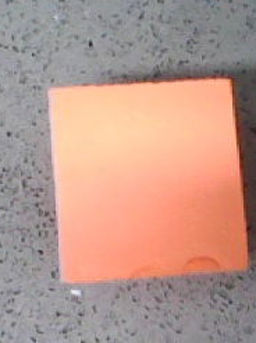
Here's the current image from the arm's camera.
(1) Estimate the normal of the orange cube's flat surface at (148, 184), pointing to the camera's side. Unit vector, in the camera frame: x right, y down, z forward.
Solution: [-0.02, -0.13, -0.99]
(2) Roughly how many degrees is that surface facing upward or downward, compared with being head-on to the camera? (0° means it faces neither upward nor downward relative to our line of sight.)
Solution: 7° up
